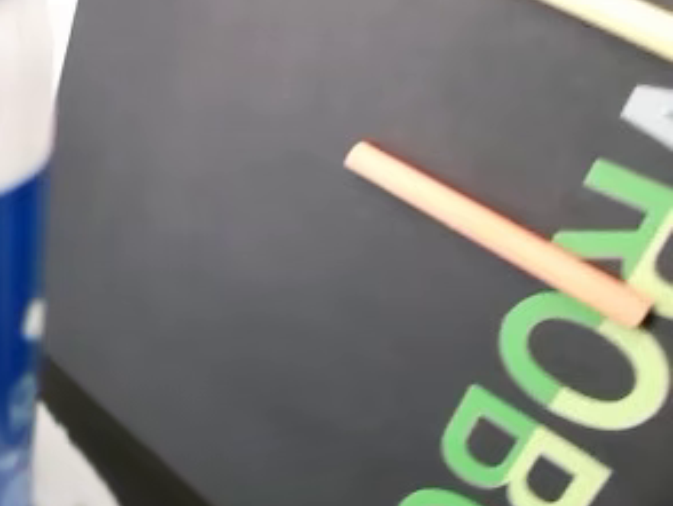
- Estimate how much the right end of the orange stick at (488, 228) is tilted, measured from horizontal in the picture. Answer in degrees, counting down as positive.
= 29
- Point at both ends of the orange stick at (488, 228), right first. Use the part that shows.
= (646, 317) and (350, 151)
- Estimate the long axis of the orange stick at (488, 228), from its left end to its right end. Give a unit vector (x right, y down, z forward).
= (0.82, 0.54, -0.19)
